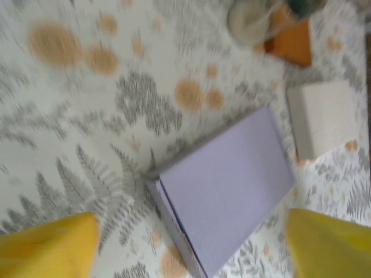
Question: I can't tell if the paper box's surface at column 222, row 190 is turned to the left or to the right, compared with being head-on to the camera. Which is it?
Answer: to the right

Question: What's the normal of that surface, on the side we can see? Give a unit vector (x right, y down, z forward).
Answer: x=0.56, y=-0.07, z=-0.82

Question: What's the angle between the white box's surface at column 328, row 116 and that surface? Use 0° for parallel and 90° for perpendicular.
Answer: 1°

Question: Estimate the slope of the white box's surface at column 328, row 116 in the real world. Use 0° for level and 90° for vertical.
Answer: 1°

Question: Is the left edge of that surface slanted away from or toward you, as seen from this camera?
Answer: toward me

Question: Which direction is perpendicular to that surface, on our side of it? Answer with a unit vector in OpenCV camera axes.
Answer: x=0.56, y=-0.06, z=-0.83

